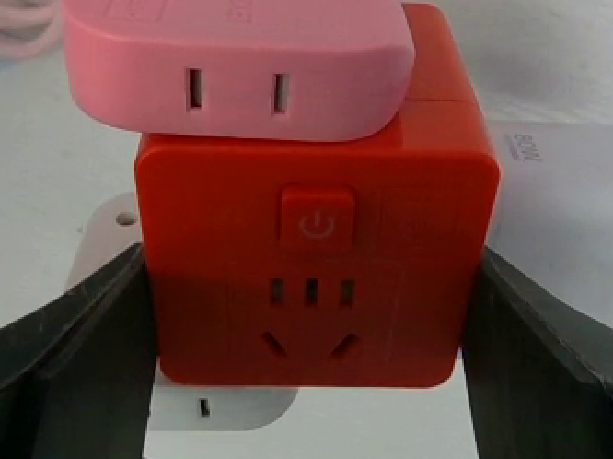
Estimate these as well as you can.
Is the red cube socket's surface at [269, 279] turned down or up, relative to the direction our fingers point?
up
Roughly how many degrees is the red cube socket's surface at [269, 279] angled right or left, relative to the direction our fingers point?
2° right
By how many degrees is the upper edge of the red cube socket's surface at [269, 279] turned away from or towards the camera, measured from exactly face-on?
43° towards
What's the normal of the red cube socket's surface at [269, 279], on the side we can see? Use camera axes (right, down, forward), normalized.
(0.01, 0.63, -0.78)
